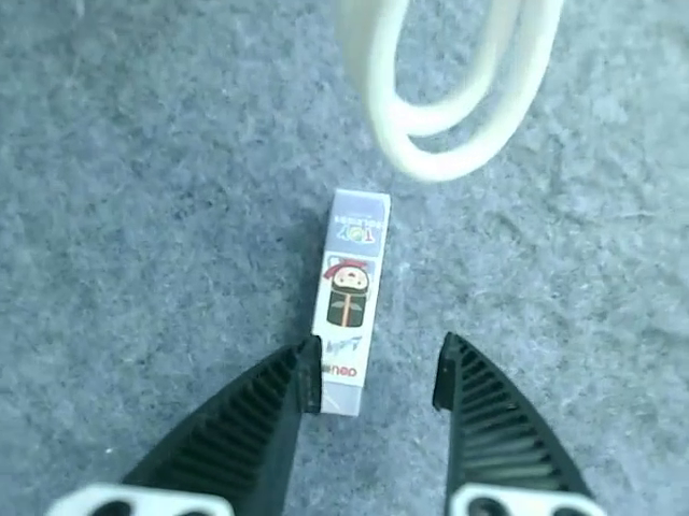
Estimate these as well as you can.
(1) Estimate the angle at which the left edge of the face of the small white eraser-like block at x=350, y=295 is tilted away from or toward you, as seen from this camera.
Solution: 0 degrees.
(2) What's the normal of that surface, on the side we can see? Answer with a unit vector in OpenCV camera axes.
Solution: (-0.01, -0.08, -1.00)
